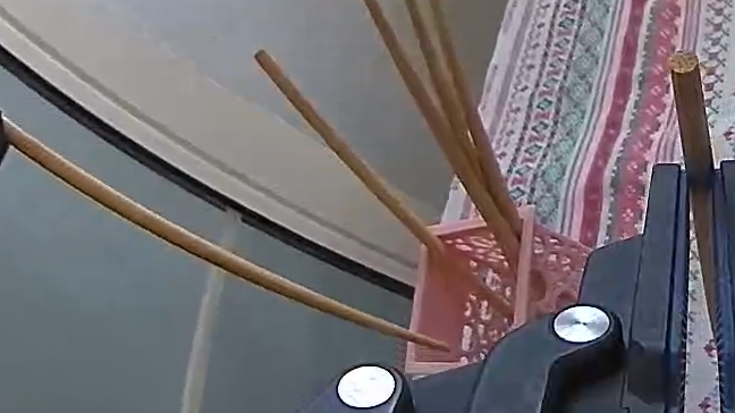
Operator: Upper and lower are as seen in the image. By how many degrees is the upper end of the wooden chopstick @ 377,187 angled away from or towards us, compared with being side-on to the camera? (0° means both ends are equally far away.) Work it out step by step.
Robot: Ends: upper 258,51; lower 508,312
Axis, lower to upper (right, down, forward): (-0.70, -0.70, -0.11)
Result: 6 deg towards us.
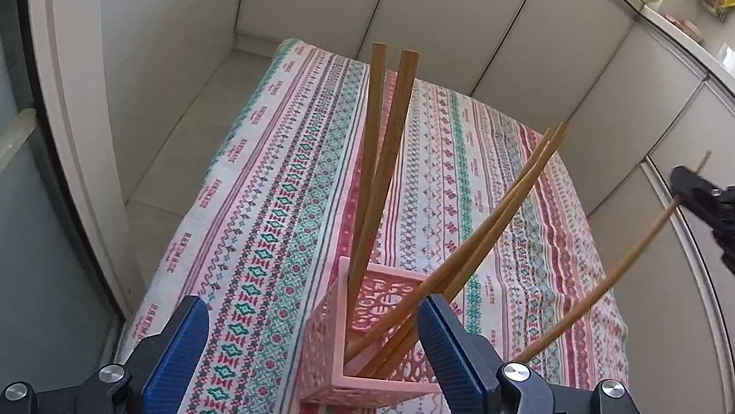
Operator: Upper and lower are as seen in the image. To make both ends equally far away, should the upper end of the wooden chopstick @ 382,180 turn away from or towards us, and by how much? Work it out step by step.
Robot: Ends: upper 412,51; lower 346,309
Axis, lower to upper (right, down, forward): (0.23, -0.90, -0.38)
Result: Turn it 20 deg away from us.
